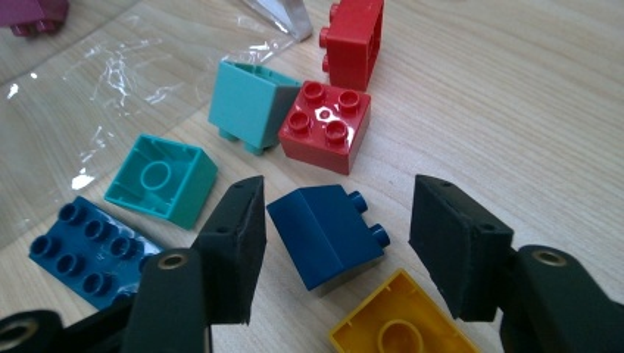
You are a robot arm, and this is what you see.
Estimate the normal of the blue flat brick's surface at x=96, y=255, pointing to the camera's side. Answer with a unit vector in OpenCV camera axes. (-0.12, -0.38, -0.92)
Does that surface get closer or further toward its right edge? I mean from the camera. Closer.
